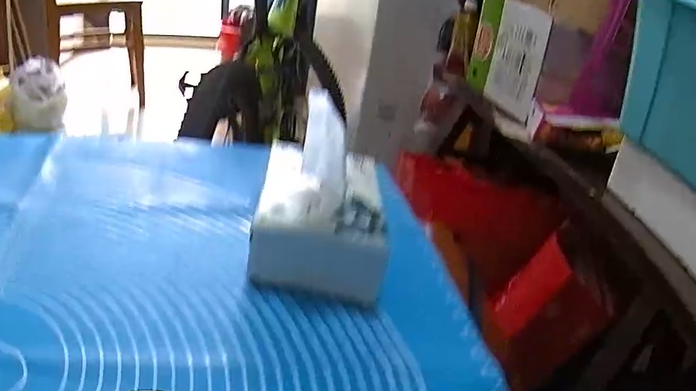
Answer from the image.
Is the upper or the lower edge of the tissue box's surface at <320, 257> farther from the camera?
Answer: Lower
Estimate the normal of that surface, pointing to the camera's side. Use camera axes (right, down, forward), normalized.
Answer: (0.04, 0.39, -0.92)
